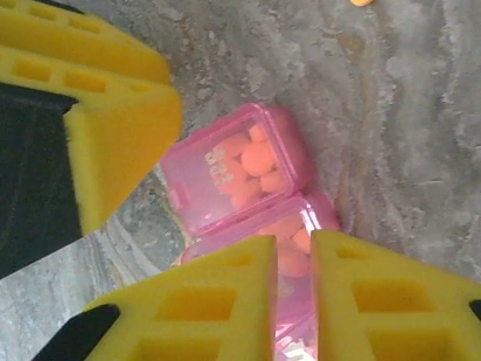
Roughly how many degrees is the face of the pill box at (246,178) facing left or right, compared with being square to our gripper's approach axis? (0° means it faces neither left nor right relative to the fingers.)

Left by 17°.

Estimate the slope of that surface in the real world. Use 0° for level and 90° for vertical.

8°.

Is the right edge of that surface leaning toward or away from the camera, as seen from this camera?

Toward.

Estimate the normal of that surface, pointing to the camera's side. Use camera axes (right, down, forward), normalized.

x=-0.37, y=0.20, z=-0.91

